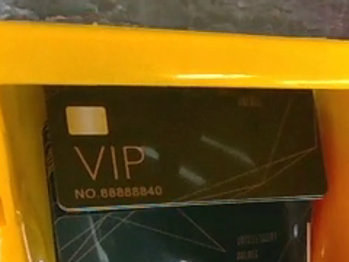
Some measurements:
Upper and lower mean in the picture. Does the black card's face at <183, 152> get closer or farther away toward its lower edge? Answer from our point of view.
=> Closer.
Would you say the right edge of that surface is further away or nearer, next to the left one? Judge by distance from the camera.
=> Further away.
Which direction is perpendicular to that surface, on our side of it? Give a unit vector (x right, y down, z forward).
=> (0.16, -0.34, -0.93)
